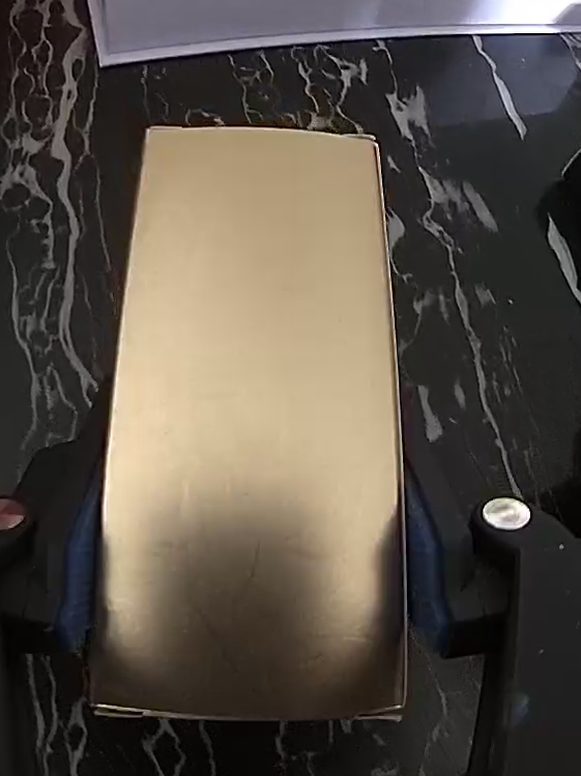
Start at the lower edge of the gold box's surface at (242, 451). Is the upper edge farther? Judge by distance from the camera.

yep

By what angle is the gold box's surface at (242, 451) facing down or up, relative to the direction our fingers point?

up by 44 deg

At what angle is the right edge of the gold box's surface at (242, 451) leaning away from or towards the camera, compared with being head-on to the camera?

away by 3 deg

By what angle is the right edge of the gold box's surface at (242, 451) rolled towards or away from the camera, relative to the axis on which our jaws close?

away by 2 deg

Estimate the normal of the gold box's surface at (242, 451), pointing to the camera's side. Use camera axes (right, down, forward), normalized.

[0.12, -0.25, -0.96]

